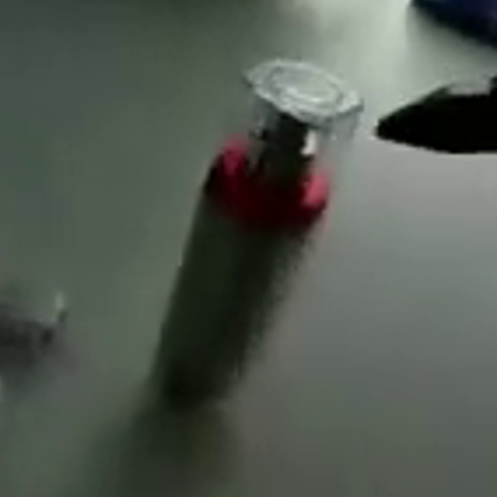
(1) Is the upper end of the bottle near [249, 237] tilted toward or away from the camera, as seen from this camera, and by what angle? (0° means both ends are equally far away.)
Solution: 32 deg toward the camera.
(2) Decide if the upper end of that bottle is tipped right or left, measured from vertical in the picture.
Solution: Right.
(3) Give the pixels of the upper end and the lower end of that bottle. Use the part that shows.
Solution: [314, 66] and [182, 405]
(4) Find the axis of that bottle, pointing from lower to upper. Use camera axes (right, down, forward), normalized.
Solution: [0.31, -0.80, -0.51]
